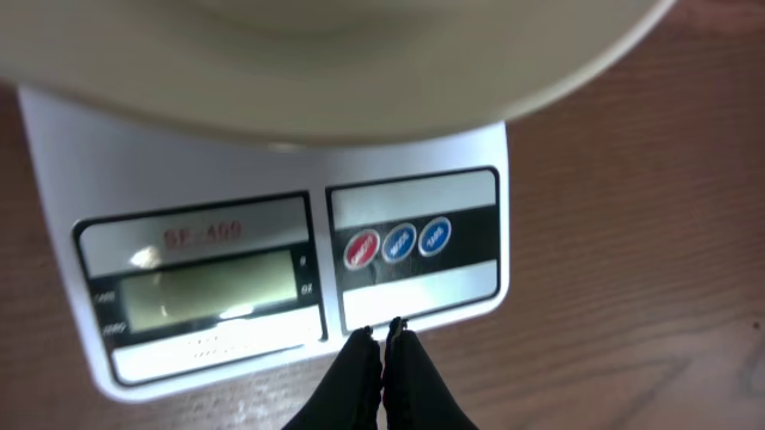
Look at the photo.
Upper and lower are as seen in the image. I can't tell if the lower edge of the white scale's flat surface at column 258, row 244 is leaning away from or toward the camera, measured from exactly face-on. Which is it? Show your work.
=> Normal (right, down, forward): x=0.32, y=0.18, z=-0.93
Result: away
